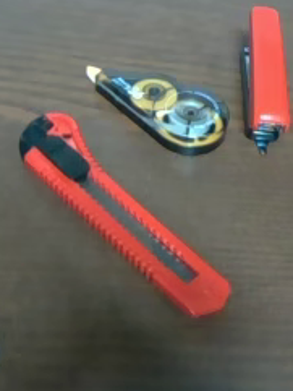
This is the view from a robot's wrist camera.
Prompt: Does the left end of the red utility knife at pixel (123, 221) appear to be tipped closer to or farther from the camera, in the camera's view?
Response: Farther

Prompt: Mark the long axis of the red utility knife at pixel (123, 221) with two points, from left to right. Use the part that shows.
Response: (24, 128) and (219, 310)

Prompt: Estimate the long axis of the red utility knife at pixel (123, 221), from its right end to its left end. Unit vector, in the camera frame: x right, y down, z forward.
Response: x=-0.68, y=-0.61, z=0.40

